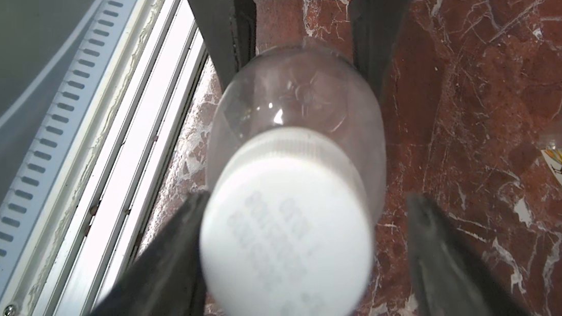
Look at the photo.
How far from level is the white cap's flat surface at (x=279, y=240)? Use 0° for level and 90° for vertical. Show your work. Normal (right, down, forward): [-0.07, 0.32, -0.94]
Up: [-0.07, 0.00, -1.00]
Result: 19°
